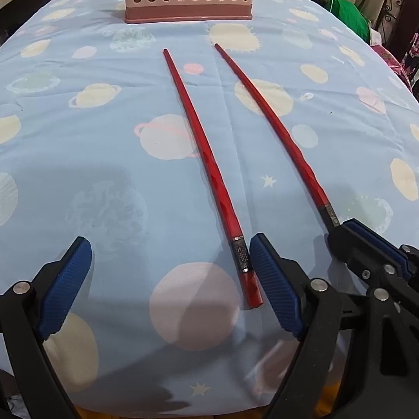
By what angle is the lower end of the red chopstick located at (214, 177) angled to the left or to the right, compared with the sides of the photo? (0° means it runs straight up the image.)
right by 19°
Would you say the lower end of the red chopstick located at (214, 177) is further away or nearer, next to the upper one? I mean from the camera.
nearer
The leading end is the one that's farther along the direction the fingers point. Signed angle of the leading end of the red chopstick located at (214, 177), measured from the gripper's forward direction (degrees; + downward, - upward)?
-42
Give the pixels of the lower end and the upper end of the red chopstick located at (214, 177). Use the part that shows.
(255, 307) and (164, 49)
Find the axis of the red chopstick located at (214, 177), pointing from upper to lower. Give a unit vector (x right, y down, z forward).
x=0.28, y=0.89, z=-0.35
